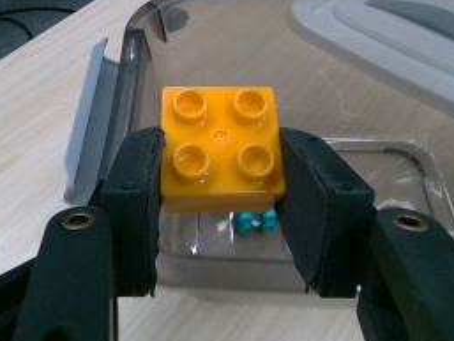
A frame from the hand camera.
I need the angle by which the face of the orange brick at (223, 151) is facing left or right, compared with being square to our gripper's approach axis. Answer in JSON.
{"direction": "right", "degrees": 2}

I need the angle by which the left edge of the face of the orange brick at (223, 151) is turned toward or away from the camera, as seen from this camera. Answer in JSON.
{"direction": "toward", "degrees": 7}

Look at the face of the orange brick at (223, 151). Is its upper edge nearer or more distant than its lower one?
more distant

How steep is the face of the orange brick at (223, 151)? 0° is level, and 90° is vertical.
9°

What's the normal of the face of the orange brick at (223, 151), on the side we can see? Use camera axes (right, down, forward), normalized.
[0.12, -0.36, -0.92]

